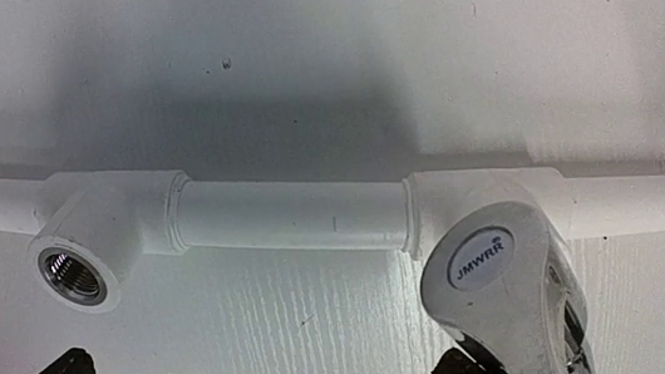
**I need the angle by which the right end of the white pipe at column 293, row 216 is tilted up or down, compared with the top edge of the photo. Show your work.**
Ends: right column 409, row 218; left column 177, row 212
Result: Down by 1 degree

